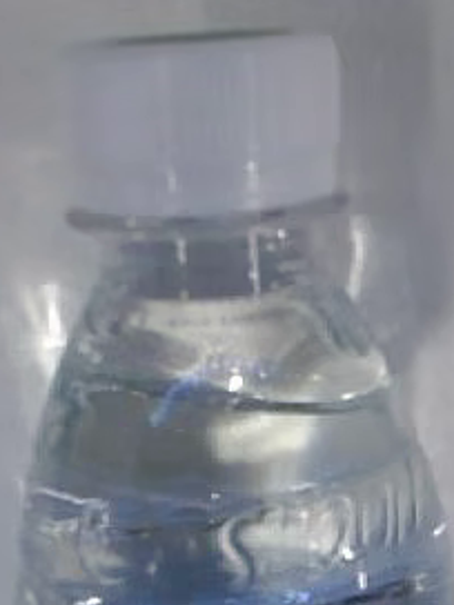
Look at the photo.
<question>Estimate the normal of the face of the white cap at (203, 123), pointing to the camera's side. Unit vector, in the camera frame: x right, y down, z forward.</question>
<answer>[0.02, 0.26, -0.97]</answer>
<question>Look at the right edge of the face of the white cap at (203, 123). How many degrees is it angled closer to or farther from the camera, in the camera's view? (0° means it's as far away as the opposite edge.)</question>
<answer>0°</answer>
